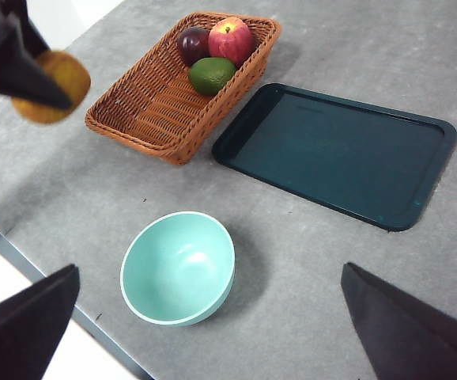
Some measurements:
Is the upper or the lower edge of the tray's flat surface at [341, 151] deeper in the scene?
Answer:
Upper
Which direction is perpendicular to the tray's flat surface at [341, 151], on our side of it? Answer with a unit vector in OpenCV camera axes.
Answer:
(-0.23, -0.57, -0.79)
